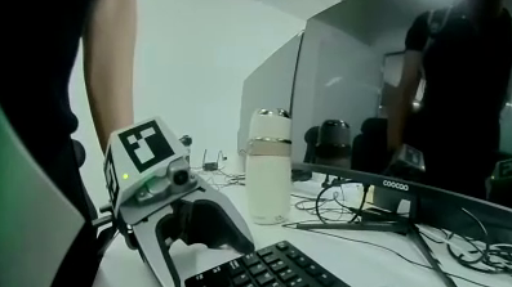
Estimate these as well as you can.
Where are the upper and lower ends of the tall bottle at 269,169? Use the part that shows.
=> 275,111 and 268,224
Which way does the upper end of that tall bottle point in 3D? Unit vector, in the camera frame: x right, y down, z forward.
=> x=0.08, y=-1.00, z=0.01
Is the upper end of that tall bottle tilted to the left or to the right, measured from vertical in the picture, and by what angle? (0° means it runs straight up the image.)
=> to the right by 3°
